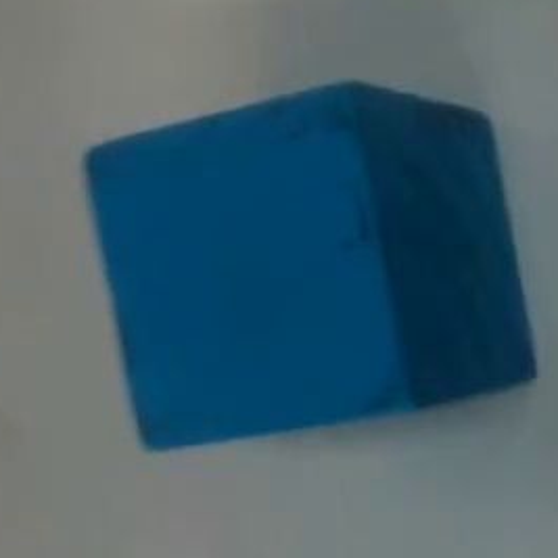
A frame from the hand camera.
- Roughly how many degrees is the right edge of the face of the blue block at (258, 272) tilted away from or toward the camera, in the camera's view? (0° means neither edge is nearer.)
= toward by 37 degrees
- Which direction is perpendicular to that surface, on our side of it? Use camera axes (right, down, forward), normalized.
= [-0.59, 0.02, -0.81]
